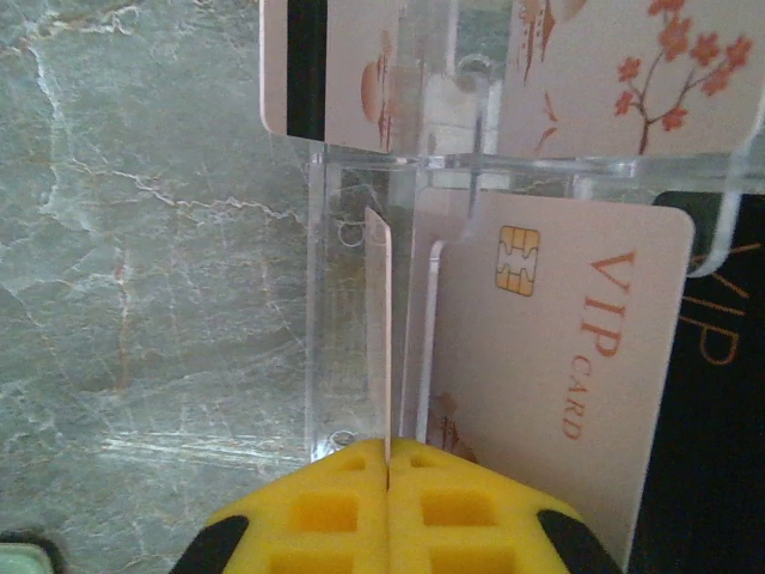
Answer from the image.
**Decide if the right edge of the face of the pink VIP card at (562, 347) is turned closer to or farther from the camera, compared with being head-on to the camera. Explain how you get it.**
Normal (right, down, forward): x=-0.87, y=0.03, z=-0.49
Result: closer to the camera

